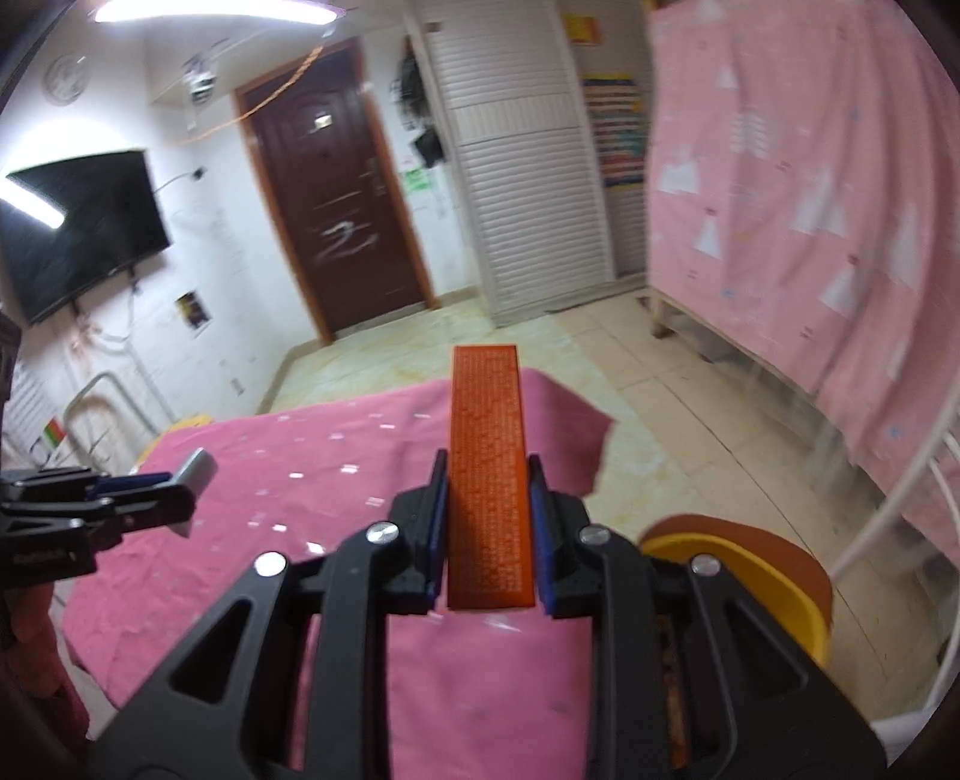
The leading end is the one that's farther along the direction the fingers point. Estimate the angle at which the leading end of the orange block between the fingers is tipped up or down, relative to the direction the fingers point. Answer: up by 39 degrees
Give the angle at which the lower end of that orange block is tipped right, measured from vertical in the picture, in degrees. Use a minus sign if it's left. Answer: 0
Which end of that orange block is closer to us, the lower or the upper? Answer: the lower end
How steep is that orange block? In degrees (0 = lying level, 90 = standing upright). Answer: 20 degrees
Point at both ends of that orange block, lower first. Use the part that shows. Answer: 488,610 and 486,345
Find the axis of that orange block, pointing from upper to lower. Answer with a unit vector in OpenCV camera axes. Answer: (0.00, 0.83, -0.56)
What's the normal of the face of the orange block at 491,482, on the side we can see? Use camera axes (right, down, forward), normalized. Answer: (0.00, -0.56, -0.83)
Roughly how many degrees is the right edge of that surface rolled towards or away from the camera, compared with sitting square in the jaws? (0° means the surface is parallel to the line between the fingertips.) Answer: away from the camera by 1 degree
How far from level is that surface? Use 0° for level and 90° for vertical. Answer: 24 degrees
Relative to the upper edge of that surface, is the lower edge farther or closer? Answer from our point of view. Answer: closer
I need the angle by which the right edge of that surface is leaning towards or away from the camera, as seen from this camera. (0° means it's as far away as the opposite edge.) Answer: away from the camera by 2 degrees
